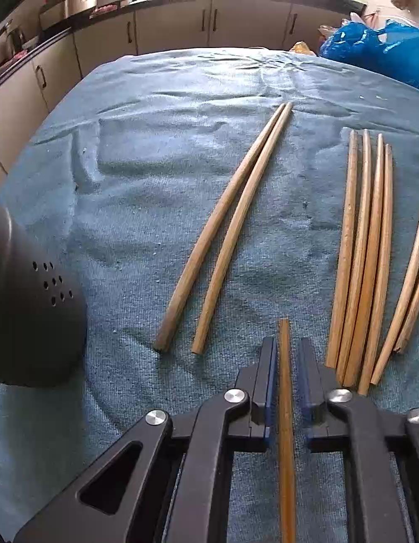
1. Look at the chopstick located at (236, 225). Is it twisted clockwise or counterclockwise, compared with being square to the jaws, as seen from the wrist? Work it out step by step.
Ends: upper (290, 102); lower (194, 353)
Axis, lower to upper (right, down, forward): x=0.32, y=-0.88, z=0.36
Fingers: x=0.28, y=-0.24, z=0.93
Result: CW
